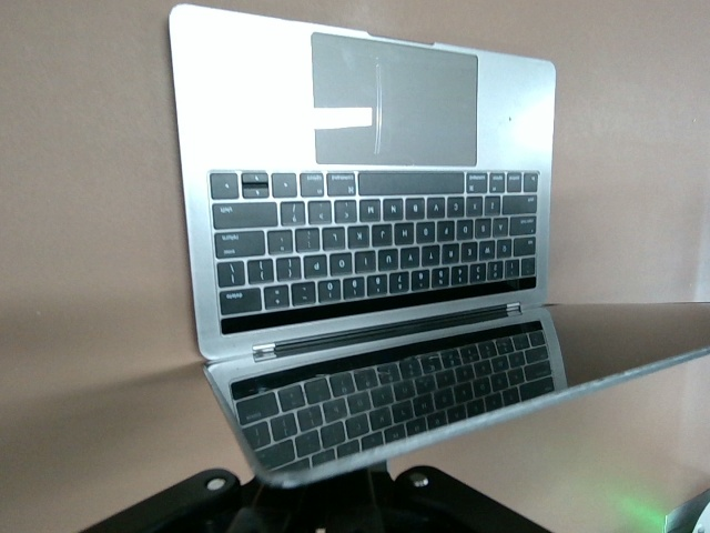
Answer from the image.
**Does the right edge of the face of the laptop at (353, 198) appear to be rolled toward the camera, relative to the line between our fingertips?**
no

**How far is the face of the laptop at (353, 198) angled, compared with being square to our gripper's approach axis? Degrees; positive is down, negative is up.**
5

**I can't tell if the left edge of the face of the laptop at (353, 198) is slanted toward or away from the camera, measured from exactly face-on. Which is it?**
toward

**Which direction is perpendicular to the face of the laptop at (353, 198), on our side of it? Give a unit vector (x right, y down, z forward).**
(0.41, 0.13, -0.90)

